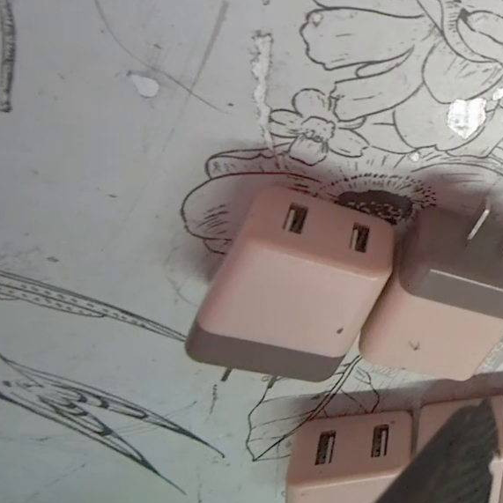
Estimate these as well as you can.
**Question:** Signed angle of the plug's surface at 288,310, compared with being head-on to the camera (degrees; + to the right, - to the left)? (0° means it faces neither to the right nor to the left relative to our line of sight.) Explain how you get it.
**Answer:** Normal (right, down, forward): [-0.18, 0.61, -0.77]
Result: -10

